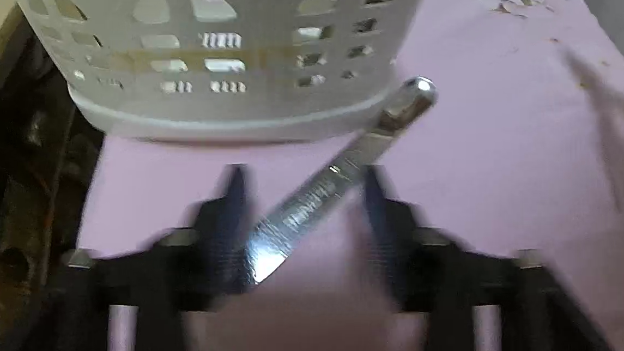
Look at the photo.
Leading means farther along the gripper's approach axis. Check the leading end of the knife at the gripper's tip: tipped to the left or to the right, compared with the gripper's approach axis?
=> right
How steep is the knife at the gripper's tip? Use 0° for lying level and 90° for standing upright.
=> 2°
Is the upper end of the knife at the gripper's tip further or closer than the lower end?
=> further
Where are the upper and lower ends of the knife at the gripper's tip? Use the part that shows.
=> x=427, y=78 and x=230, y=278
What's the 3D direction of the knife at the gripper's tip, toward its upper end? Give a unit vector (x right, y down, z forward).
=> x=0.67, y=-0.65, z=0.37
